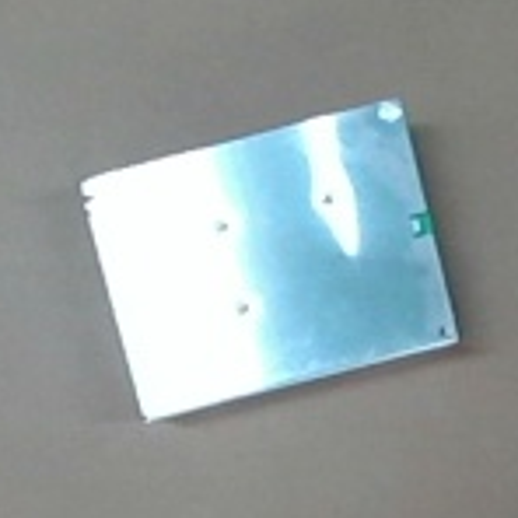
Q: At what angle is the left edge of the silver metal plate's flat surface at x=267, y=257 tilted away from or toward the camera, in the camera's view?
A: 3 degrees away.
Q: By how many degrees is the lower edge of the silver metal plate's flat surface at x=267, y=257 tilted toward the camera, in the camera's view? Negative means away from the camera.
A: 5
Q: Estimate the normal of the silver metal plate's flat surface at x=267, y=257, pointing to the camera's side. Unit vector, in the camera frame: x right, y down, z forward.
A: (-0.05, -0.08, -1.00)
